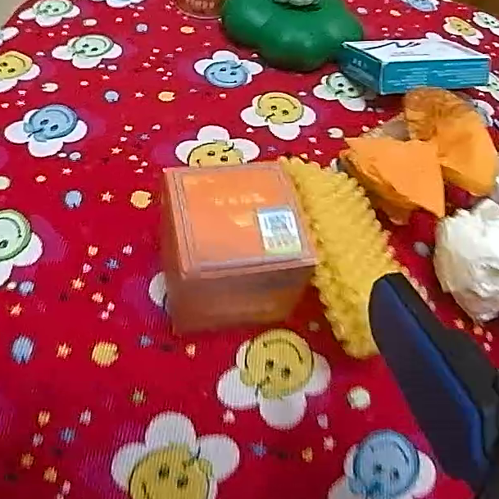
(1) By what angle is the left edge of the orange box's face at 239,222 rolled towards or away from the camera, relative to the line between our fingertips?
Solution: 4° towards the camera.
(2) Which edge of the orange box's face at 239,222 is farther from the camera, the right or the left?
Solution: The right edge.
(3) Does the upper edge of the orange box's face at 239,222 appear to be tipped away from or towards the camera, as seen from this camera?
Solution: Away from the camera.
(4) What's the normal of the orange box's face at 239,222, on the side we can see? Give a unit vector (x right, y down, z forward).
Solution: (0.19, -0.52, -0.84)
